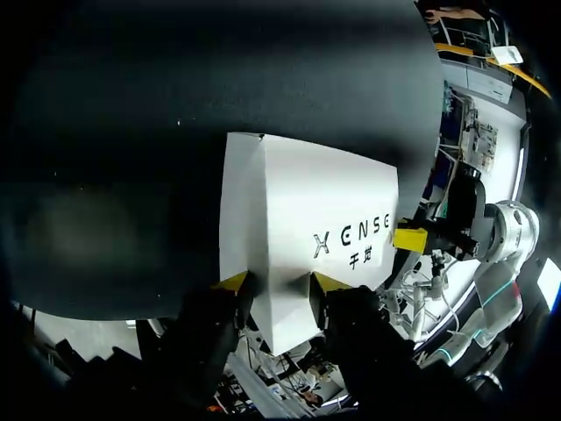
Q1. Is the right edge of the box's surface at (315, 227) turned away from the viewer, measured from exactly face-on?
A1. Yes

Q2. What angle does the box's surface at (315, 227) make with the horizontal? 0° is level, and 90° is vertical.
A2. 22°

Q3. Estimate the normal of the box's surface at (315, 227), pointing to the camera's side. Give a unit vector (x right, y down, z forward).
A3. (0.58, 0.06, -0.81)

